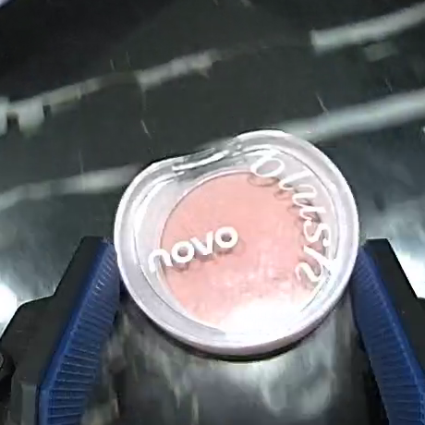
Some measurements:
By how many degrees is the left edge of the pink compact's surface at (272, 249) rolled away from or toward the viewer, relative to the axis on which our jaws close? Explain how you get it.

Normal (right, down, forward): [-0.12, -0.34, -0.93]
Line between the fingertips: [1.00, 0.01, -0.04]
Result: Away by 5°

